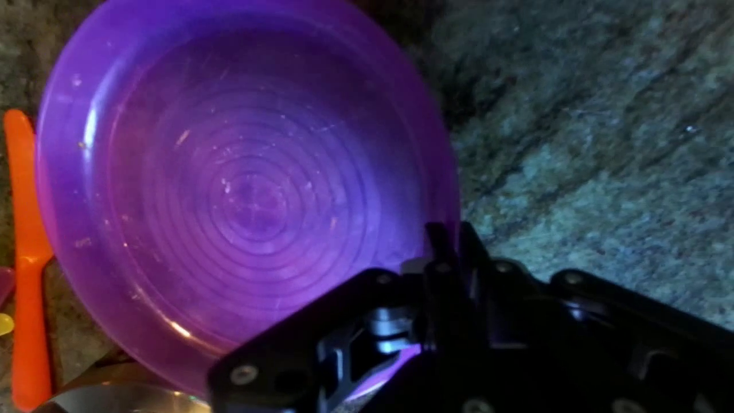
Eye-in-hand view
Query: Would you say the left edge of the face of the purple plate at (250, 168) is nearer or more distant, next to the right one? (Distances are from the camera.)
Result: more distant
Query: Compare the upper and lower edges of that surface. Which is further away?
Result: lower
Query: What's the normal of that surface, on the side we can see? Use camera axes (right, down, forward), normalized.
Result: x=-0.21, y=0.27, z=-0.94
